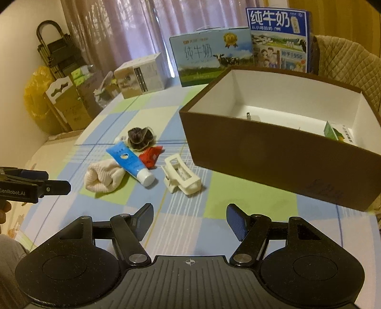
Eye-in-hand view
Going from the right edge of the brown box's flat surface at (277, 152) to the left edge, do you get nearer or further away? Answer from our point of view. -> Further away.
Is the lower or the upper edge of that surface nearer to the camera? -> Upper.
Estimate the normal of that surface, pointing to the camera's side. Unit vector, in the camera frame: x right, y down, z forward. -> (-0.49, 0.67, -0.55)
